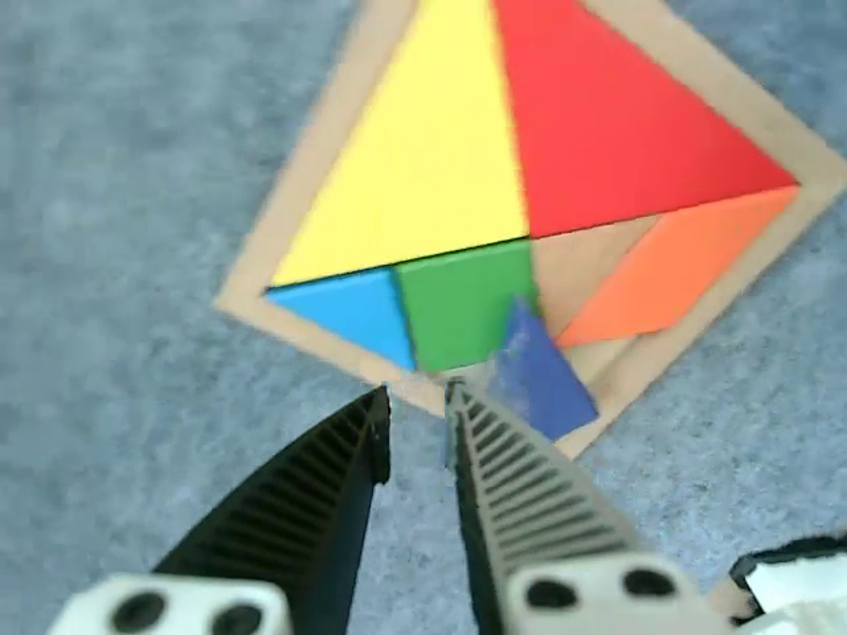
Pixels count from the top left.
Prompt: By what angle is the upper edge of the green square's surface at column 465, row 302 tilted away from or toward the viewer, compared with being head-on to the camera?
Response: Toward the viewer by 29°

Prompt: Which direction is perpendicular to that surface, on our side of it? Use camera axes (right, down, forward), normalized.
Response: (0.03, 0.51, -0.86)

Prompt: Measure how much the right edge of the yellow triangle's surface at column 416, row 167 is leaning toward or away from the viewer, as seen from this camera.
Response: Away from the viewer by 2°

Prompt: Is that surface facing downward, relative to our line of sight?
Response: Yes

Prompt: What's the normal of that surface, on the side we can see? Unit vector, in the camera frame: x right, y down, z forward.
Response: (0.04, 0.50, -0.87)

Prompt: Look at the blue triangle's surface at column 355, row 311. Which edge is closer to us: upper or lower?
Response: The upper edge

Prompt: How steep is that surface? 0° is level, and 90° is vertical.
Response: 2°

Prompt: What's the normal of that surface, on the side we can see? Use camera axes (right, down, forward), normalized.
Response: (0.03, 0.53, -0.85)

